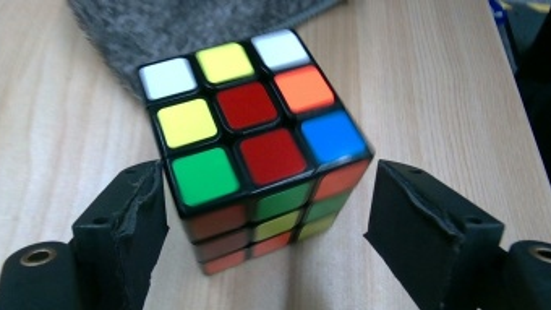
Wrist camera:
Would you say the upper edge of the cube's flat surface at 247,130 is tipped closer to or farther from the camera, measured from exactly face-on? Farther.
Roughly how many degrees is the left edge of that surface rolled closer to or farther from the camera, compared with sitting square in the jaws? 1 deg closer.
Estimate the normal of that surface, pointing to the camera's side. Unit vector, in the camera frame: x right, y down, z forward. x=0.09, y=-0.55, z=-0.83
